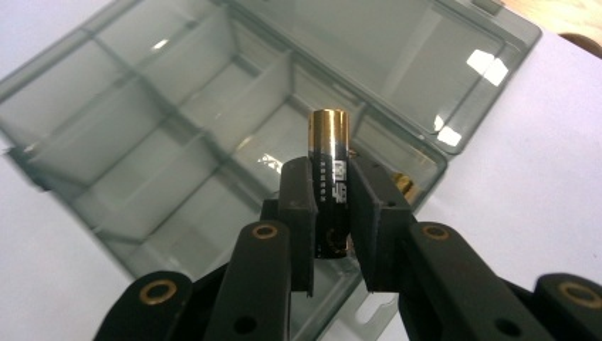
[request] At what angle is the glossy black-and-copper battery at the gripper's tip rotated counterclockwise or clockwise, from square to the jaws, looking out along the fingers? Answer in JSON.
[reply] {"direction": "none", "degrees": 0}
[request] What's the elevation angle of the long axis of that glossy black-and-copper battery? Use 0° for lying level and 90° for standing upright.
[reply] 13 degrees.
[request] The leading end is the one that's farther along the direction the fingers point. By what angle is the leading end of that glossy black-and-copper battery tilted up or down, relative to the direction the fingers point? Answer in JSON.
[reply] {"direction": "up", "degrees": 67}
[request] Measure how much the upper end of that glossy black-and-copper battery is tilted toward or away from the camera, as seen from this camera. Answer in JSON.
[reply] {"direction": "away", "degrees": 3}
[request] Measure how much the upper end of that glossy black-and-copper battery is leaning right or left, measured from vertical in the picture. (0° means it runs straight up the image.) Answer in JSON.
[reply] {"direction": "none", "degrees": 0}
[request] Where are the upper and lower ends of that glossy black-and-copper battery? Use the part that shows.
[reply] (331, 109) and (331, 258)
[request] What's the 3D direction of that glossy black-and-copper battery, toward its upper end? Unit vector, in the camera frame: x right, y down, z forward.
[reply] (0.01, -1.00, 0.09)
